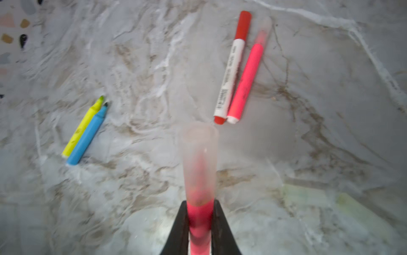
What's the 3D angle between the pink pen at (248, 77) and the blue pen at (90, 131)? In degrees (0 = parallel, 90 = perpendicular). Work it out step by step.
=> Ends: upper (270, 17); lower (231, 123)
Axis, lower to upper (right, down, forward): (0.38, -0.92, 0.11)
Other ends: upper (107, 103); lower (70, 164)
Other axis, lower to upper: (0.54, -0.84, -0.01)
Result: 12 degrees.
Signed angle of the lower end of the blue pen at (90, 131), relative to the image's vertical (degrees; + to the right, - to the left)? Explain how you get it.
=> Ends: lower (70, 164); upper (107, 103)
Result: -31
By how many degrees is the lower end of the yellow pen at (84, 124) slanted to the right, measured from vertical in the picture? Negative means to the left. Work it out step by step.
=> Ends: lower (63, 156); upper (102, 96)
Result: -33
